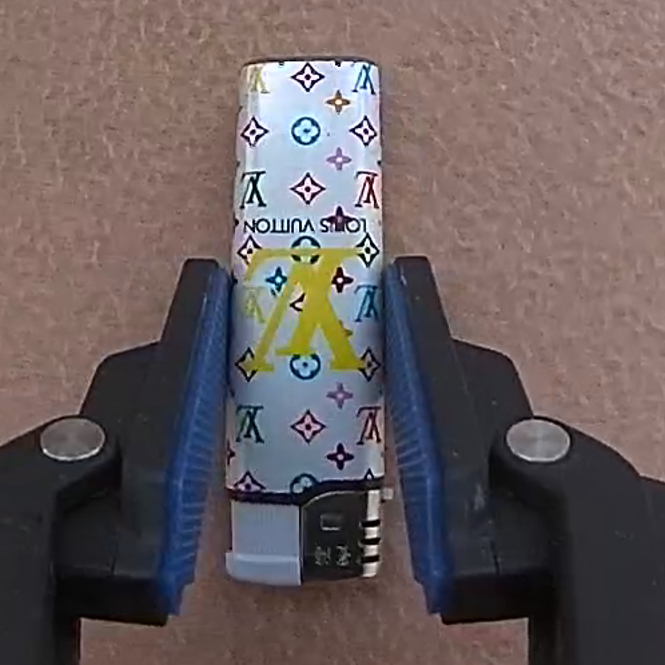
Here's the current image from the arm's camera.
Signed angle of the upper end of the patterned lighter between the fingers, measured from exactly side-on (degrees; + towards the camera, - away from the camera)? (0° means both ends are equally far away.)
-7

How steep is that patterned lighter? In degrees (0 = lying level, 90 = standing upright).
2°

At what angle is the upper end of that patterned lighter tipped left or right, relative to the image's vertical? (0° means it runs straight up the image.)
1° left

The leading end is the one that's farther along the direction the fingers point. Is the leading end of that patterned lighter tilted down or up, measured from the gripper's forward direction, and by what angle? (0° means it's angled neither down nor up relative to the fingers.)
52° up

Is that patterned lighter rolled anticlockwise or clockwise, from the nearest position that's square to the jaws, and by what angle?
1° anticlockwise

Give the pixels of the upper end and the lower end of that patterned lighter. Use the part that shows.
(306, 58) and (312, 584)

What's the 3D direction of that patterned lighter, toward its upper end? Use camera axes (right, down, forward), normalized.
[-0.02, -1.00, 0.09]

